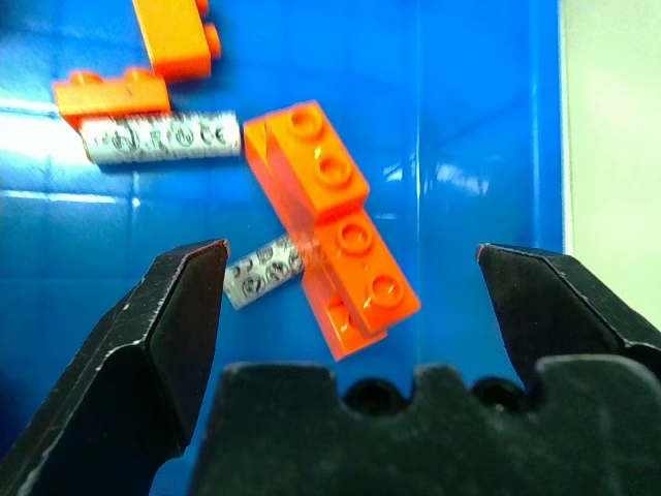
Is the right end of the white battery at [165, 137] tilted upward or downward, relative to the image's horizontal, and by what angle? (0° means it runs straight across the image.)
5° upward
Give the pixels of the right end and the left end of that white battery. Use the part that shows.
[240, 131] and [82, 144]
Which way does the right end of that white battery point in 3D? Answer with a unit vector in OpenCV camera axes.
x=0.93, y=-0.16, z=0.32
